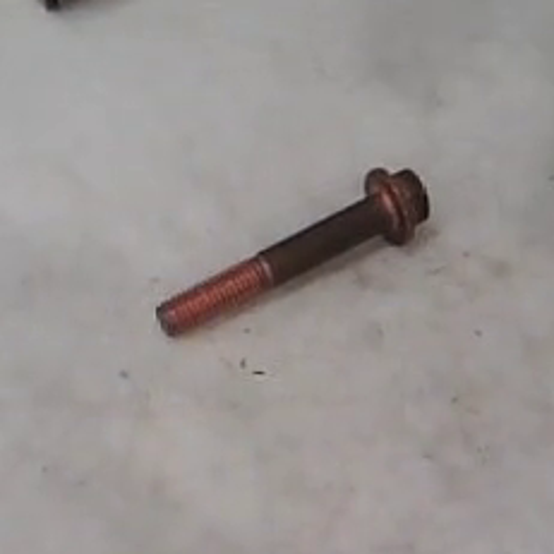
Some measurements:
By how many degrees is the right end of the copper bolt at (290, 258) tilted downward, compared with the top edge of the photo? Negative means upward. -27
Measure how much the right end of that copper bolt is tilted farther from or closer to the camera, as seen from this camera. Farther by 17 degrees
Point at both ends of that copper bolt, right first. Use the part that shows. (424, 189) and (160, 324)
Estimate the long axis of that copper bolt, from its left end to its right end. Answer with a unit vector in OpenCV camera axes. (0.86, -0.43, 0.28)
